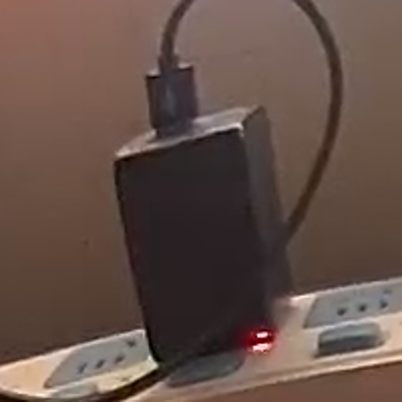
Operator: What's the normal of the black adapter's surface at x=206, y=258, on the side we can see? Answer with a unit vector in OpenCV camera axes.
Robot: x=-0.15, y=0.20, z=-0.97
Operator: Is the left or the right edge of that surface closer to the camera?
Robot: Right.
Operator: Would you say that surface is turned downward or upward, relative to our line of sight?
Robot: Down.
